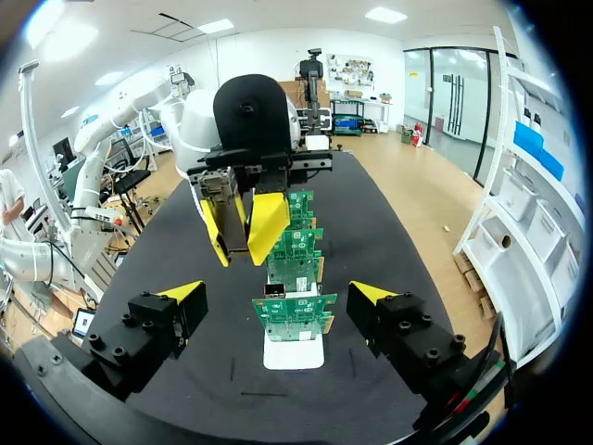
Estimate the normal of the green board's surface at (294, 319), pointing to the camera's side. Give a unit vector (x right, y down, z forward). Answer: [0.06, 0.62, -0.78]
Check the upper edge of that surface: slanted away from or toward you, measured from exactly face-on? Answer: Toward
